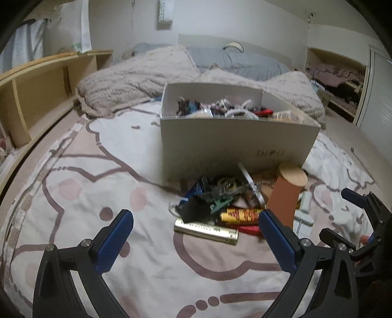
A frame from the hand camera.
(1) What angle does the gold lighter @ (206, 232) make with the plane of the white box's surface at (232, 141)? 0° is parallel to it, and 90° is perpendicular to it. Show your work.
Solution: Ends: right (238, 237); left (174, 225)
Axis, left to right (right, down, forward): x=0.98, y=0.16, z=-0.14
Other normal: x=0.14, y=0.62, z=-0.77
Result: 20 degrees
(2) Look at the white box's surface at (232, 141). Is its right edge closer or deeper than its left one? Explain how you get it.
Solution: Normal (right, down, forward): x=0.14, y=0.62, z=-0.77
Result: deeper
